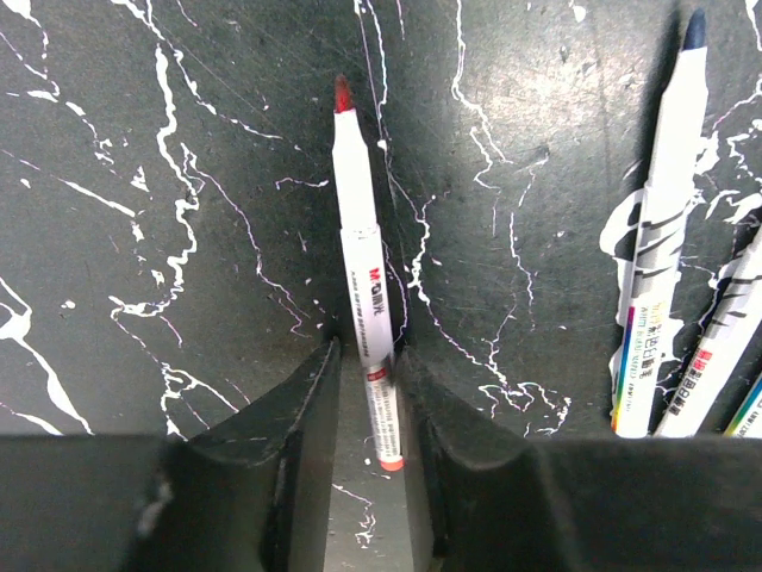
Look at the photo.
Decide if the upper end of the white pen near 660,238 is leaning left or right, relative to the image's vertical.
Right.
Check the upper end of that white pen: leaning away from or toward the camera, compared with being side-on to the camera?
Toward.
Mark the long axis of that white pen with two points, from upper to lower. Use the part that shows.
699,8 and 626,437
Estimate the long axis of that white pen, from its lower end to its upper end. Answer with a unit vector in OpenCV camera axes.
(-0.18, -0.82, -0.55)
